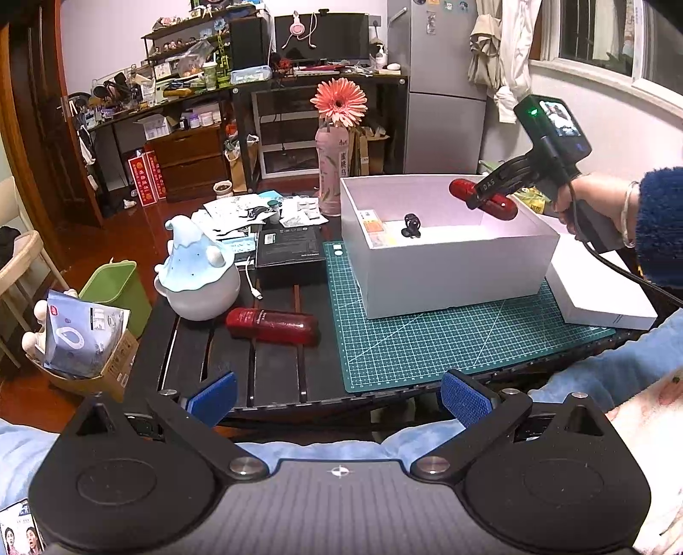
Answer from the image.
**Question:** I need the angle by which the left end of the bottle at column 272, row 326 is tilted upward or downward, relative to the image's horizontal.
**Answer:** 8 deg up

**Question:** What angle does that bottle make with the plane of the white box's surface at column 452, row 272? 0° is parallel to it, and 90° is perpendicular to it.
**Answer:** 14 deg

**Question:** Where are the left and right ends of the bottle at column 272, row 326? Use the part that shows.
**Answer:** column 225, row 320 and column 320, row 333

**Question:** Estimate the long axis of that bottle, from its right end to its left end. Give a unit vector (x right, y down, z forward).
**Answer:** x=-0.99, y=-0.12, z=0.02

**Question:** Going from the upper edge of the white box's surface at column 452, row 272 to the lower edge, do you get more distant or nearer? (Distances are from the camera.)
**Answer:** More distant

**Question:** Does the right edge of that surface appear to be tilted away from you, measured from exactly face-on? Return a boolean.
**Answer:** True

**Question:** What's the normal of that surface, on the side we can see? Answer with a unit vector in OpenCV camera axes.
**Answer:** x=0.16, y=0.61, z=-0.78

